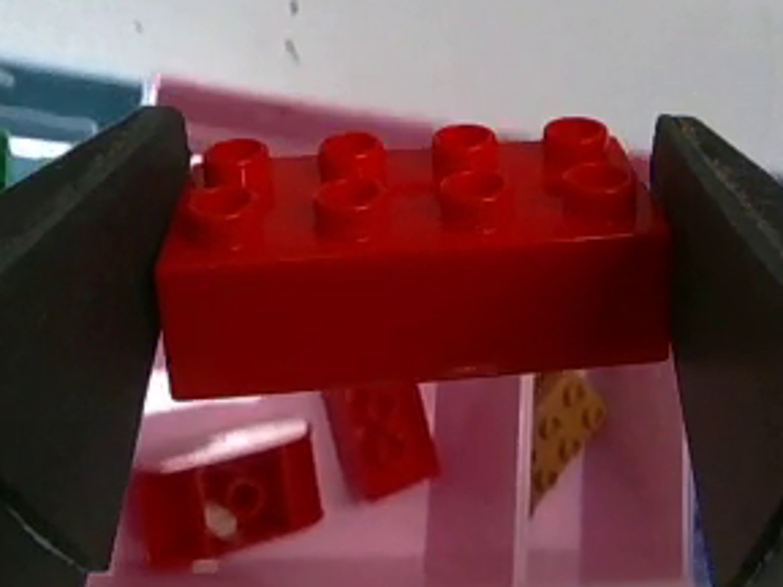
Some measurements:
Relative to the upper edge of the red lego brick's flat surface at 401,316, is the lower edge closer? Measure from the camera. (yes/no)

No

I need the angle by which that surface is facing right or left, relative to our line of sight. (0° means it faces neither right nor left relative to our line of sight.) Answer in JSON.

{"direction": "right", "degrees": 2}

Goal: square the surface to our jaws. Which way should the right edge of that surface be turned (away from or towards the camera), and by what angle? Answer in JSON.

{"turn": "towards", "degrees": 5}

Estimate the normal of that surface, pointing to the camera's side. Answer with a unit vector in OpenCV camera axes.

[0.02, 0.50, -0.87]

